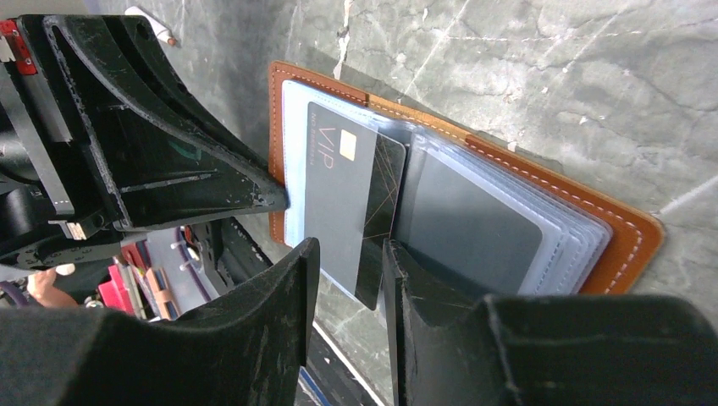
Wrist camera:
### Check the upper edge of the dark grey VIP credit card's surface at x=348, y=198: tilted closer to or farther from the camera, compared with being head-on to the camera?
closer

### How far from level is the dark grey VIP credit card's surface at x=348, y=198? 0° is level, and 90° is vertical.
4°

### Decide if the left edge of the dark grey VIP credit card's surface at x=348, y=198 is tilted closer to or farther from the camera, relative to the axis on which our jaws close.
farther

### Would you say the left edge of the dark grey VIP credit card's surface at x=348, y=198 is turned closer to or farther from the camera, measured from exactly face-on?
farther

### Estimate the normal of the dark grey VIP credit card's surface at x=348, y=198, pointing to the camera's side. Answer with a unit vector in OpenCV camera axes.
(-0.70, 0.33, -0.63)

